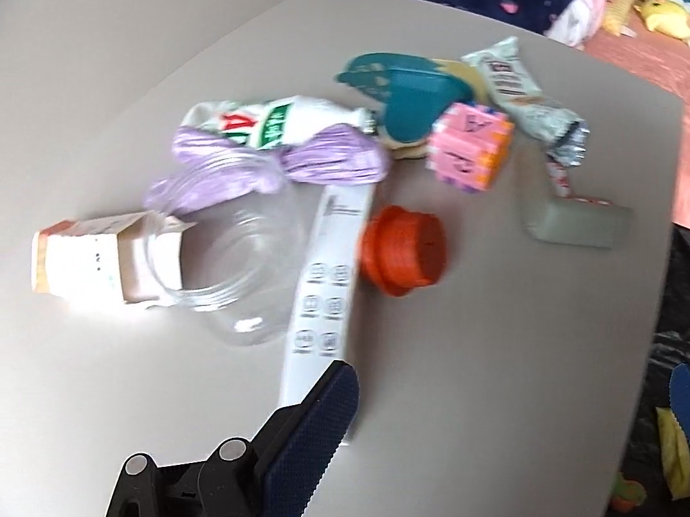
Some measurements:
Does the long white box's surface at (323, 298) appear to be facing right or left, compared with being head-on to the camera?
Left
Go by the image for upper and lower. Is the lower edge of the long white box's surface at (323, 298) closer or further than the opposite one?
Closer
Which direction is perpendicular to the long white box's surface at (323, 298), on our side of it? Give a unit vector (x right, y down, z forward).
x=-0.16, y=-0.52, z=-0.84
